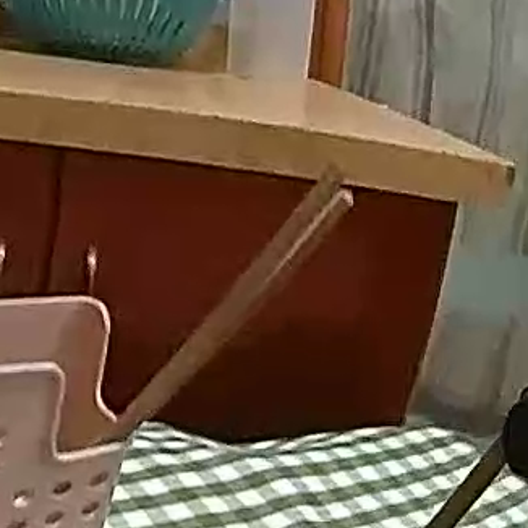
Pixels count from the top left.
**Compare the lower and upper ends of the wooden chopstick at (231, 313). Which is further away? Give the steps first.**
Ends: upper (345, 179); lower (109, 440)
Axis, lower to upper (right, down, forward): (0.68, -0.72, -0.17)
Result: The lower end.

